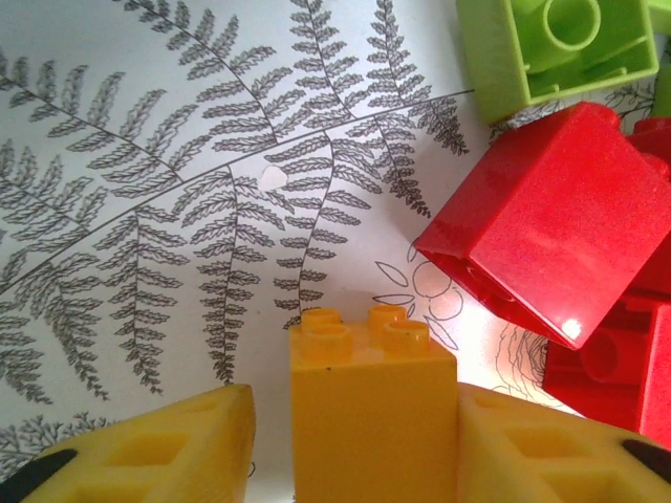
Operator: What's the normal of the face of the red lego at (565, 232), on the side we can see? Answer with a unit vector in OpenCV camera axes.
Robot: [0.10, 0.06, -0.99]
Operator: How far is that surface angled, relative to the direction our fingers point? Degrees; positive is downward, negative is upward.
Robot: -22
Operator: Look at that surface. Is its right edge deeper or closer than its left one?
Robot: deeper
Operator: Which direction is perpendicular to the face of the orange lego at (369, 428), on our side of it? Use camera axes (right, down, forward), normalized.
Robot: [0.12, 0.10, -0.99]
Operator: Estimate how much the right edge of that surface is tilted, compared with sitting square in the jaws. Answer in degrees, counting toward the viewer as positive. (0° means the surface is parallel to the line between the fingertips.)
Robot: -8
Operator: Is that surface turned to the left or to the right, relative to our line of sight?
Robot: right
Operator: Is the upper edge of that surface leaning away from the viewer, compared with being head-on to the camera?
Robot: nope
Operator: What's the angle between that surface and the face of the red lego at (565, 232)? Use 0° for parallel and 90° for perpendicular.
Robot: 3 degrees
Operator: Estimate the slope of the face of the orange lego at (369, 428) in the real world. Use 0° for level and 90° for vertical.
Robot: 2 degrees
